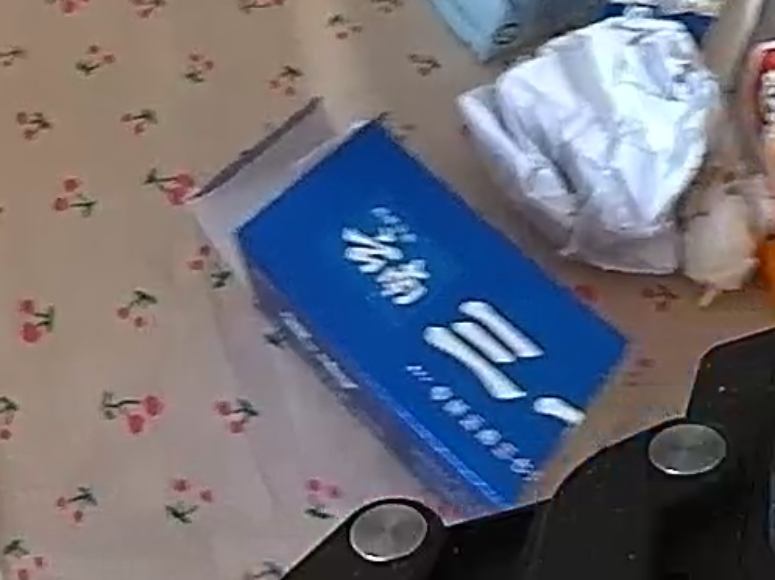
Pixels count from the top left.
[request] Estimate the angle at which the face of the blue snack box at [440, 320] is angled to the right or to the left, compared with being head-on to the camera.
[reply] 7 degrees left
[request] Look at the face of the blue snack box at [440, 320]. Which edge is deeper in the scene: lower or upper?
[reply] upper
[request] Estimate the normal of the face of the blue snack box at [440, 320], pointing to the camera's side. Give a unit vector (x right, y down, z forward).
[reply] (-0.16, -0.40, -0.90)
